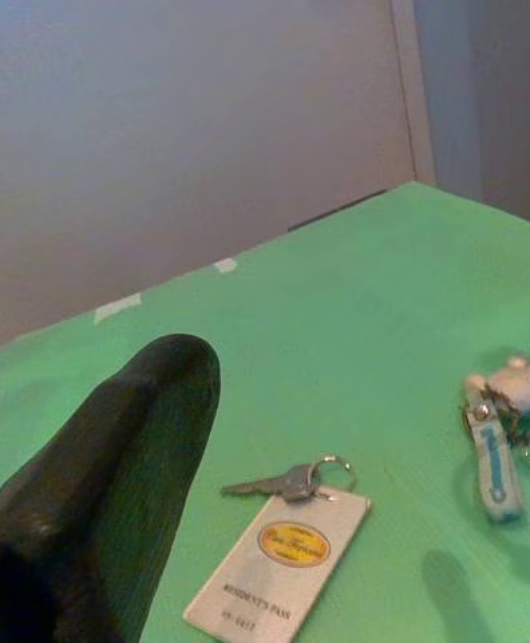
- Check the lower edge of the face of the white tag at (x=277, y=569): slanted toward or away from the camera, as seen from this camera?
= Toward
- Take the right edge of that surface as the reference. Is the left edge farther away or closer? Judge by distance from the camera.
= Farther away
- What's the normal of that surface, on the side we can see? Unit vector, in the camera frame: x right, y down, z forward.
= [-0.30, -0.82, -0.49]
